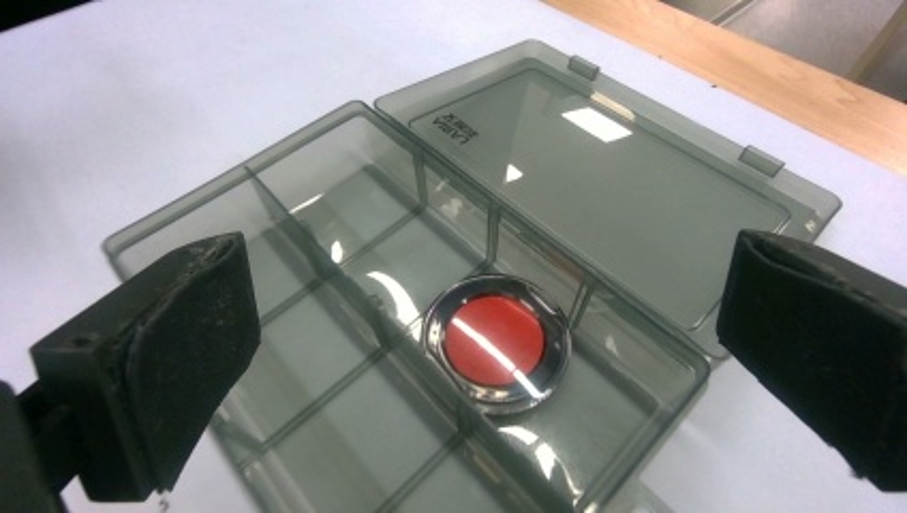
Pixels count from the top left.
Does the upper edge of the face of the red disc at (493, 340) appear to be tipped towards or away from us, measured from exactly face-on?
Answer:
away
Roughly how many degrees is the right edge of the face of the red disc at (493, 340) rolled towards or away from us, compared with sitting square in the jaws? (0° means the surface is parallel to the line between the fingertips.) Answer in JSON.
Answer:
{"direction": "none", "degrees": 0}
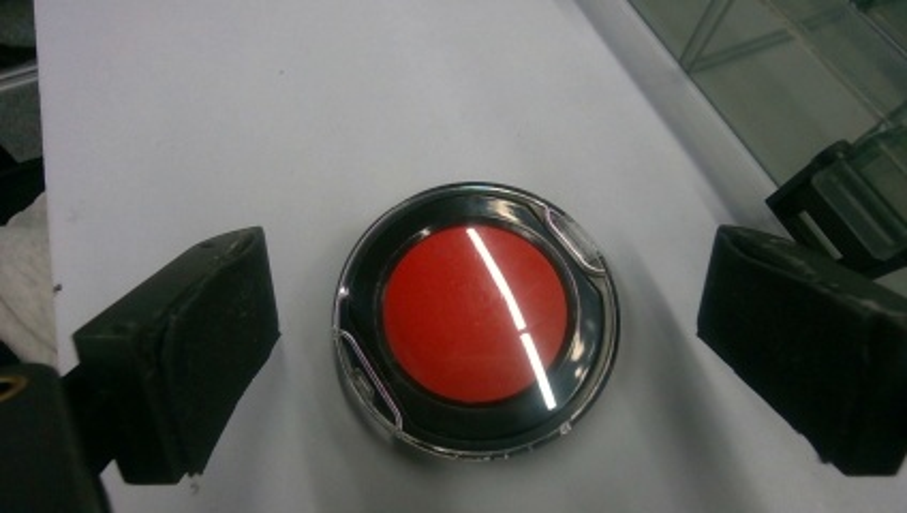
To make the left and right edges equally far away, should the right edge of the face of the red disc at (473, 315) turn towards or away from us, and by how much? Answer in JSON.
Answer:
{"turn": "towards", "degrees": 3}
